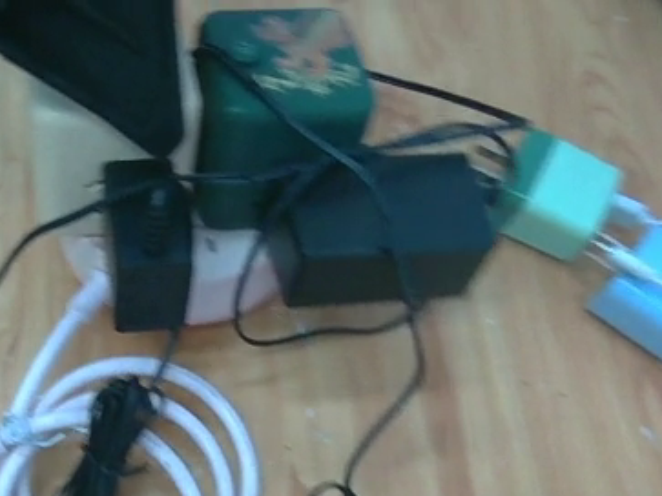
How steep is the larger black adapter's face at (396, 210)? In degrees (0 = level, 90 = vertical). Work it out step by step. Normal (right, down, forward): [0.29, -0.54, -0.79]
Up: [0.23, -0.50, -0.84]
Result: 5°
